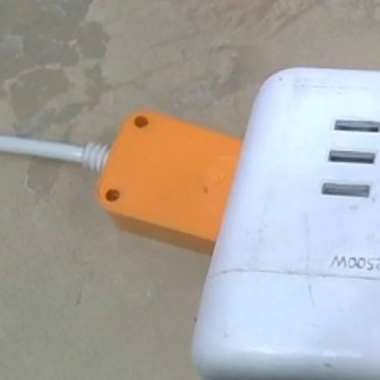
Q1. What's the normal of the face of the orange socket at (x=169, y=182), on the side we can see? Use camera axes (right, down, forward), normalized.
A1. x=-0.06, y=-0.33, z=-0.94

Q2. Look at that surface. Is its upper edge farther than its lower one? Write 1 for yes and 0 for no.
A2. 1

